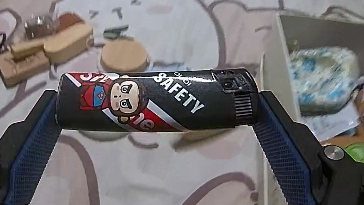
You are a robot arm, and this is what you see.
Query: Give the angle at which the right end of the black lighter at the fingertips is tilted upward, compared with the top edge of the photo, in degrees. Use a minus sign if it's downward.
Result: 2
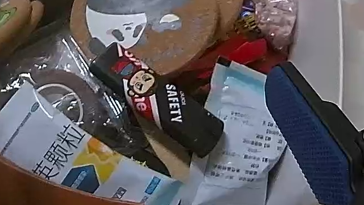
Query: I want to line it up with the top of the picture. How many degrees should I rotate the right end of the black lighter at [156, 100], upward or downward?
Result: turn it up by 39°
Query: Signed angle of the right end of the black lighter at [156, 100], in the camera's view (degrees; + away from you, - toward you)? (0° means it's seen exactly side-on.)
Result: -4
